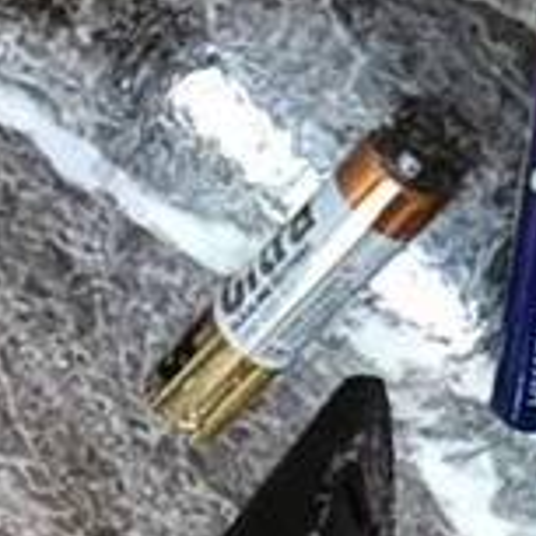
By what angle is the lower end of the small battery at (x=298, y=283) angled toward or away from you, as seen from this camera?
away by 32°

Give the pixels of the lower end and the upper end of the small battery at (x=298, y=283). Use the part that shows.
(x=164, y=420) and (x=431, y=145)

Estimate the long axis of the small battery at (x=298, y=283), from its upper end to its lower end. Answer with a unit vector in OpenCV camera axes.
(-0.58, 0.62, 0.53)

